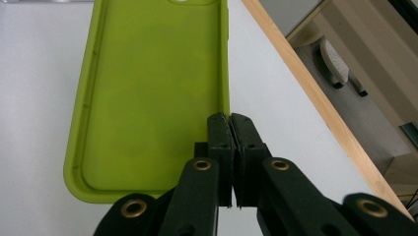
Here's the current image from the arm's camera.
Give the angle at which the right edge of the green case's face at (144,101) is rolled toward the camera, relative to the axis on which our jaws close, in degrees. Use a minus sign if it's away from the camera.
-3

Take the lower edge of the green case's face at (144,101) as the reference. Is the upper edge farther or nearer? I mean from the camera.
farther

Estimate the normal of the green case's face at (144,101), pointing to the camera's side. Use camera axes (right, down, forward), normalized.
(0.05, -0.19, -0.98)

